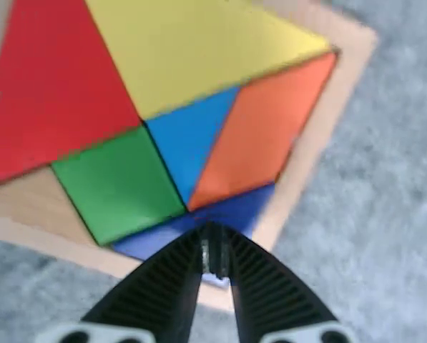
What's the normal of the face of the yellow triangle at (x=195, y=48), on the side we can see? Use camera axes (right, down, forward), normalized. [0.01, 0.23, -0.97]
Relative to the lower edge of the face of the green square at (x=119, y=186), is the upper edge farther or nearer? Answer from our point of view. nearer
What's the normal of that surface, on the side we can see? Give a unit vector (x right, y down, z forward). [0.01, 0.26, -0.97]
